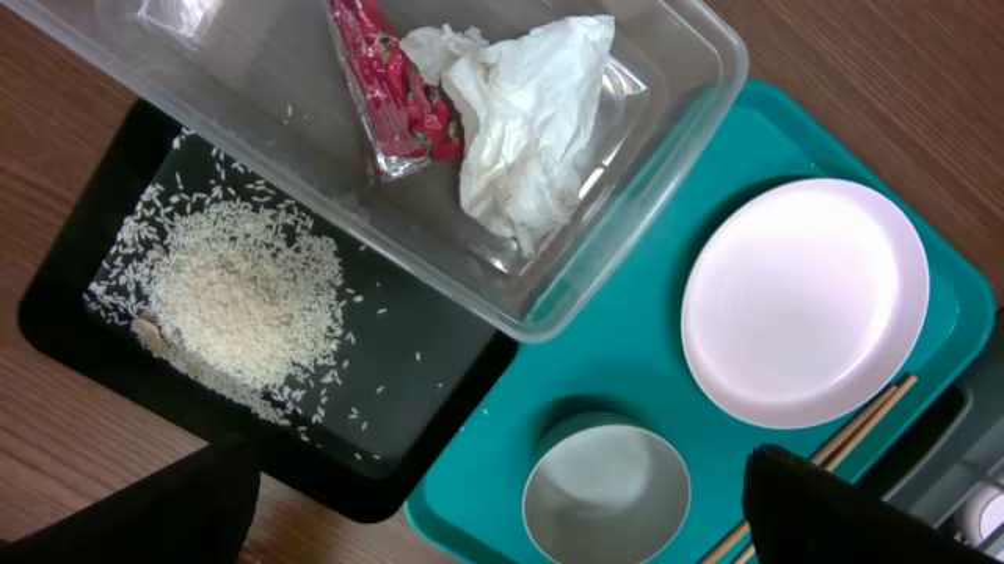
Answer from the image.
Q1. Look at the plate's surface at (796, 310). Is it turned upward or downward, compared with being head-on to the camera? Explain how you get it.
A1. Normal (right, down, forward): [0.06, 0.22, -0.97]
Result: downward

